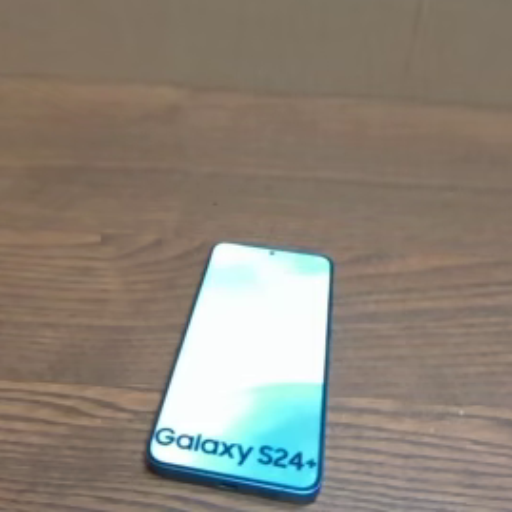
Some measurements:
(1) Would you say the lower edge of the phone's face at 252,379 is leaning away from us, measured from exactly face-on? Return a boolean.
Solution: False
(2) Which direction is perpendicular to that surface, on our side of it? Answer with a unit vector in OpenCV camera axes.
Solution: (0.06, -0.78, -0.62)
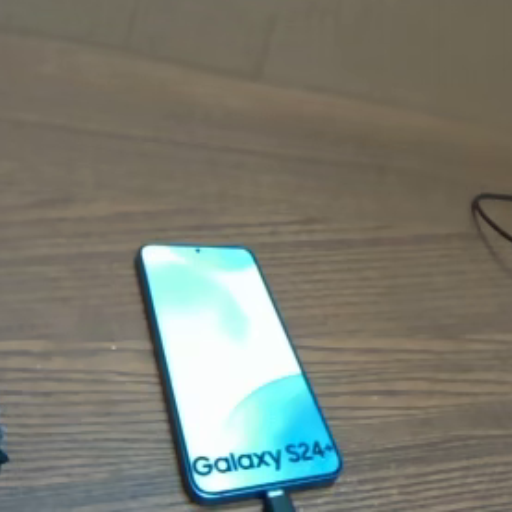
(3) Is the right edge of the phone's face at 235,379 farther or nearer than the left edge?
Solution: Farther.
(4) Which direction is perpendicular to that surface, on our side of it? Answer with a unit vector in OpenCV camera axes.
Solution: (0.30, -0.74, -0.60)
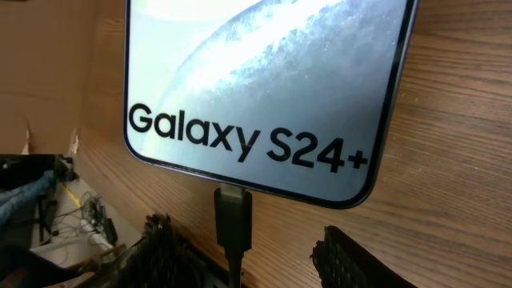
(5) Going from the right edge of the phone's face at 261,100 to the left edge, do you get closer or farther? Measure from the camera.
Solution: Farther.
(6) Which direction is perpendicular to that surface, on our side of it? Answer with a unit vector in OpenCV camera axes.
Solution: (-0.30, 0.15, -0.94)
